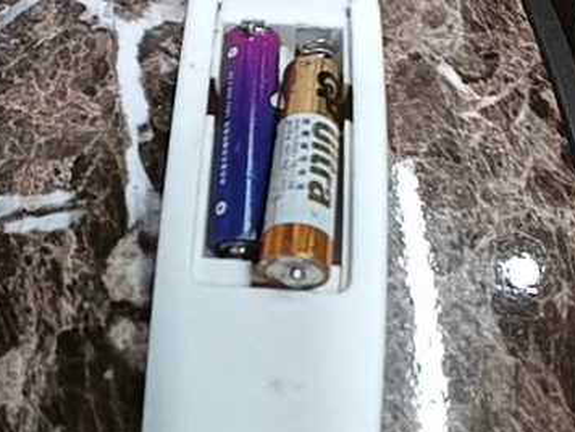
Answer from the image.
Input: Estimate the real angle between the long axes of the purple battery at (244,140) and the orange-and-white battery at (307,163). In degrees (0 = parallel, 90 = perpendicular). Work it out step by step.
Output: Ends: lower (233,257); upper (256,22)
Axis, upper to lower (right, down, forward): (-0.07, 0.92, -0.39)
Other ends: upper (317,38); lower (294,288)
Other axis, lower to upper: (0.10, -0.87, 0.48)
Result: 7°
